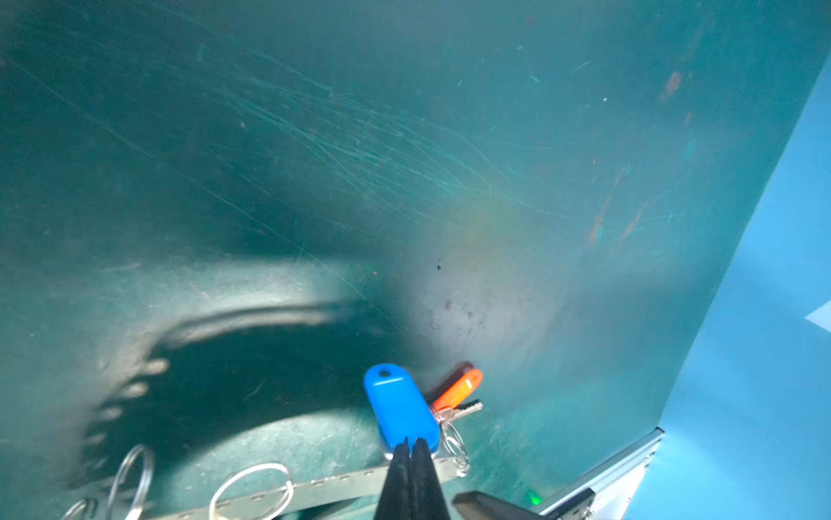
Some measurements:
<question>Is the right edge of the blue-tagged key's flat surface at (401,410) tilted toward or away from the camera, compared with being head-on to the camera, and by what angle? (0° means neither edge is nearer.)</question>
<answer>Away by 4 deg</answer>
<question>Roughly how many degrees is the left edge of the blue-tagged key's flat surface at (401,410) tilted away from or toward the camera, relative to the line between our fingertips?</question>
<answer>Toward by 3 deg</answer>
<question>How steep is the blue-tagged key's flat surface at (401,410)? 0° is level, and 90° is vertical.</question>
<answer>87 deg</answer>
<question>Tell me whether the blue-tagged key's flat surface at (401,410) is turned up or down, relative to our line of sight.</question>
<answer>Up</answer>
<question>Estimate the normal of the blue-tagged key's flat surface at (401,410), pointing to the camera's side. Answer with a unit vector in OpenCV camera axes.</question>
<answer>[0.07, -0.97, -0.22]</answer>
